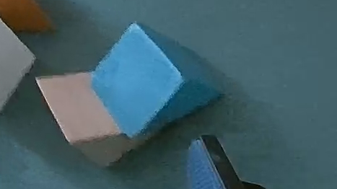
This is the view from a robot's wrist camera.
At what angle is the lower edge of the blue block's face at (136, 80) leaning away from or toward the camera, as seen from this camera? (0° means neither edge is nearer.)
9 degrees toward the camera.
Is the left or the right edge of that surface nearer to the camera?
The right edge.
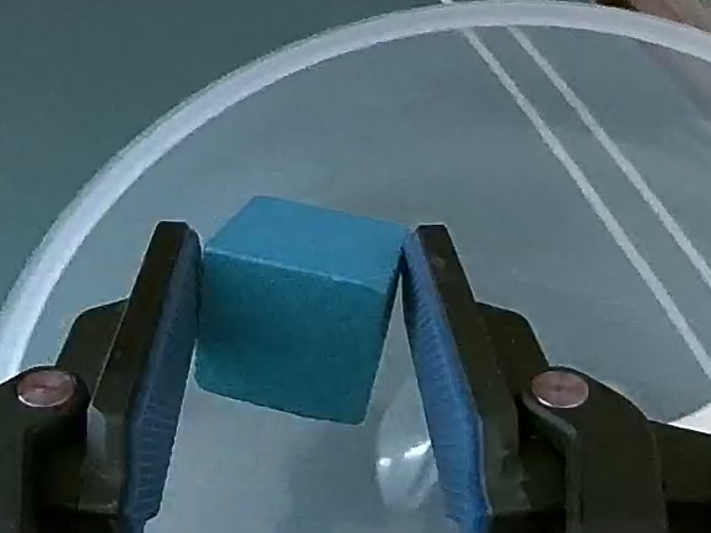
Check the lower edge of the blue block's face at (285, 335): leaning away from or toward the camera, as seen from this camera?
Away from the camera.
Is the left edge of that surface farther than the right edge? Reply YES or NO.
YES
